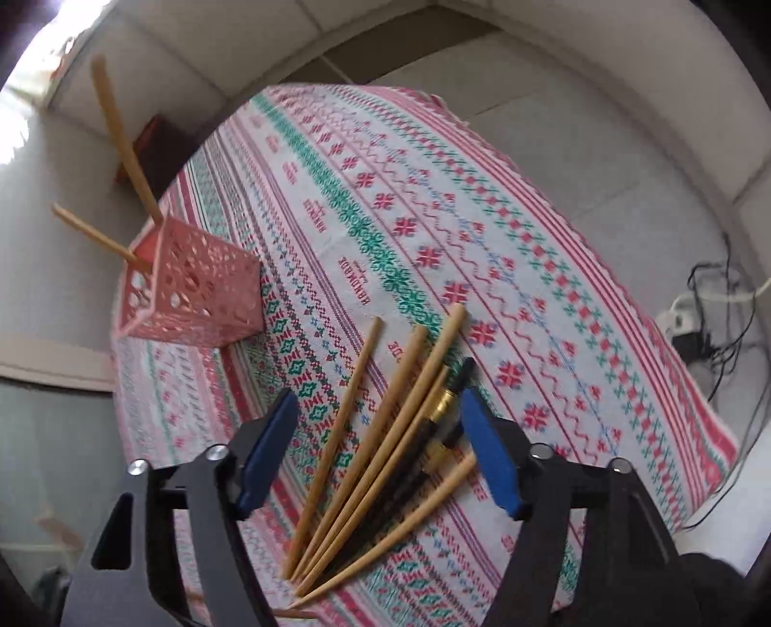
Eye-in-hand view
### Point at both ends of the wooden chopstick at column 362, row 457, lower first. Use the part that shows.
column 293, row 580 and column 425, row 326

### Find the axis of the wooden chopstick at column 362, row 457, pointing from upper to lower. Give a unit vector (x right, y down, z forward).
(-0.42, 0.91, -0.05)

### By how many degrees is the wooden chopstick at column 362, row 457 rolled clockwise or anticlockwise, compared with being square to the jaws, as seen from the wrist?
clockwise by 26 deg

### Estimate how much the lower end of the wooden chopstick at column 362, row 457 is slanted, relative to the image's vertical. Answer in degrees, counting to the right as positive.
-27

